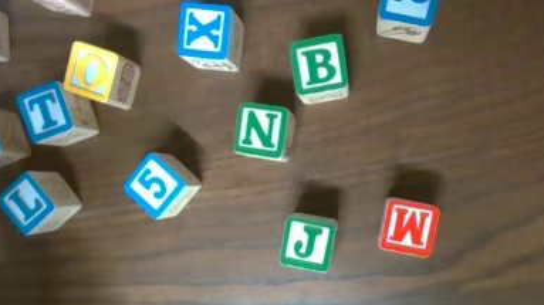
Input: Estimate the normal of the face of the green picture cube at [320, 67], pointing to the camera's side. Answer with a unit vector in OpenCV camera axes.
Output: [-0.18, -0.04, -0.98]
